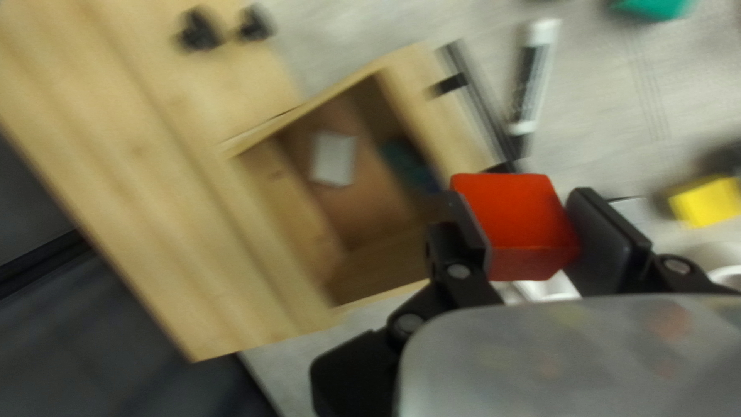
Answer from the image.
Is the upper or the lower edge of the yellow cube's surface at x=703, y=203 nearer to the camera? upper
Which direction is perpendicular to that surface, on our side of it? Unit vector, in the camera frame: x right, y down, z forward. [-0.31, 0.39, -0.87]
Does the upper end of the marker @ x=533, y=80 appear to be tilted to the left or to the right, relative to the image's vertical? right
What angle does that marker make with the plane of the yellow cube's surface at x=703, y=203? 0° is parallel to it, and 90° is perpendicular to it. 0°
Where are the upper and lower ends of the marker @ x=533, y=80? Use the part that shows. x=545, y=18 and x=521, y=136
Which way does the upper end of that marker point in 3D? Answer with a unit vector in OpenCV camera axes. [0.04, -0.91, -0.42]
